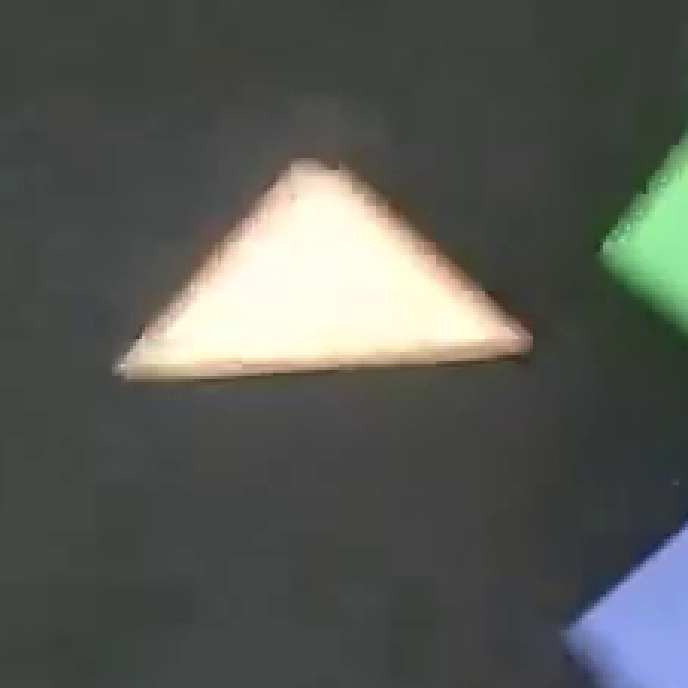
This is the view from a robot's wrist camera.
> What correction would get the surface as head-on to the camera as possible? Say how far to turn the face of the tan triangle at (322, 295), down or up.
Turn it down by 19°
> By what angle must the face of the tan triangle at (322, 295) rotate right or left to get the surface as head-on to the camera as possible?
Turn it right by 14°
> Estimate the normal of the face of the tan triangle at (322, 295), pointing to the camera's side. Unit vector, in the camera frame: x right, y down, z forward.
(-0.22, -0.29, -0.93)
